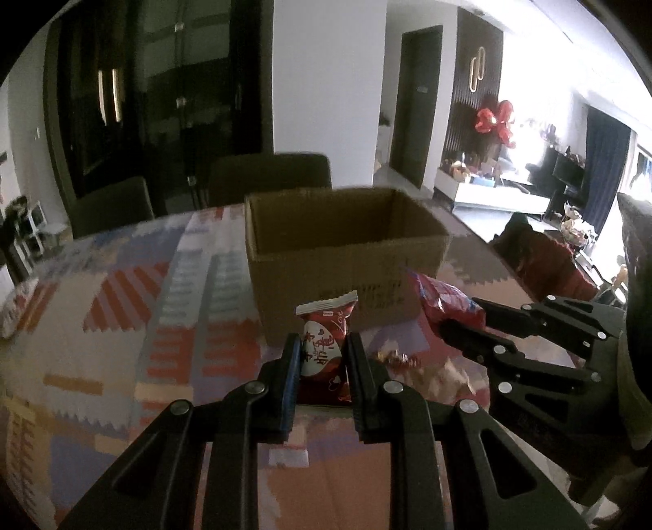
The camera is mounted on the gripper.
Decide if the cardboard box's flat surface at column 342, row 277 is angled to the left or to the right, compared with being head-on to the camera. To the right.
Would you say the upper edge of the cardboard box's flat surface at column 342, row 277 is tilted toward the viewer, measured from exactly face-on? Yep.
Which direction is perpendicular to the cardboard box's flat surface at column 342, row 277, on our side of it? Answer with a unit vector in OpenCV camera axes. x=0.24, y=0.64, z=-0.73
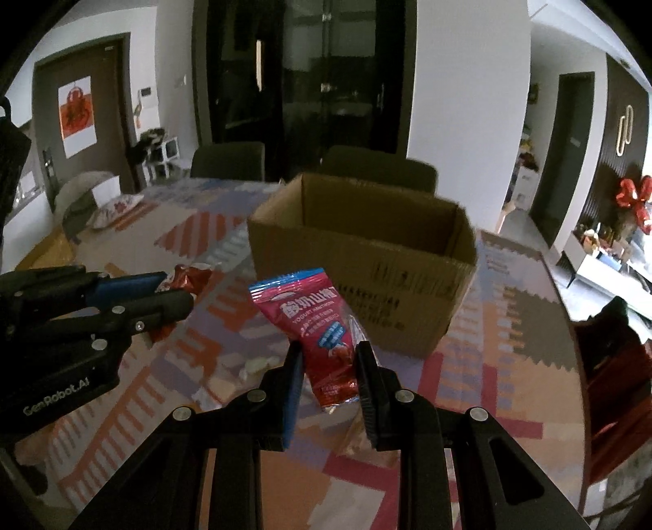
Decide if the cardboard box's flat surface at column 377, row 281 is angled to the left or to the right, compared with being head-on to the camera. To the left.
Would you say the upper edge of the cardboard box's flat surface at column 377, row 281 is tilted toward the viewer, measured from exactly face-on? Yep.
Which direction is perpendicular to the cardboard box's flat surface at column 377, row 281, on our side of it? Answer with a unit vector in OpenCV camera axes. x=-0.35, y=0.60, z=-0.72
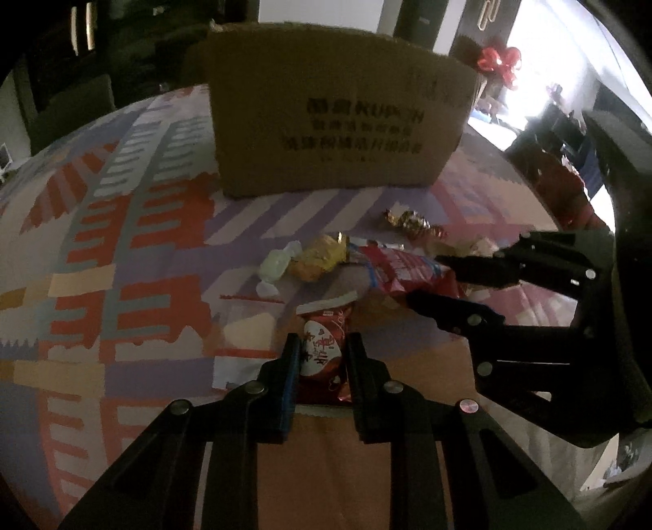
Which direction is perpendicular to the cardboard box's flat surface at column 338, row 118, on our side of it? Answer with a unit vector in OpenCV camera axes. x=0.27, y=0.84, z=-0.47
